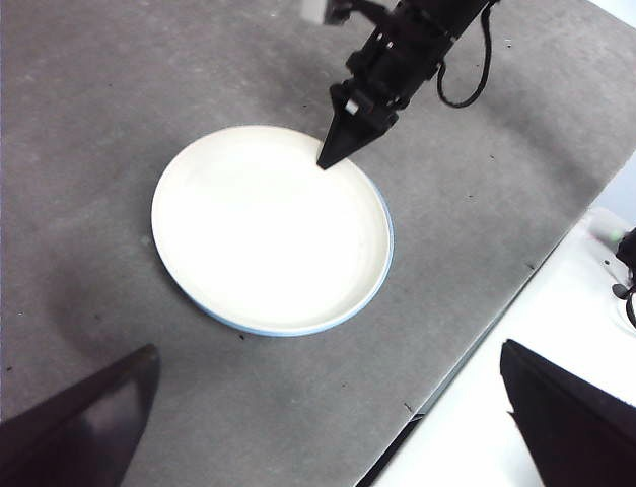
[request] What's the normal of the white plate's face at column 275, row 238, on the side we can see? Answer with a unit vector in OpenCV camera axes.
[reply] (0.19, -0.44, -0.87)
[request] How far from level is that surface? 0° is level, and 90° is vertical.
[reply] 6 degrees
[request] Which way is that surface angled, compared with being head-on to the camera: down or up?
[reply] up
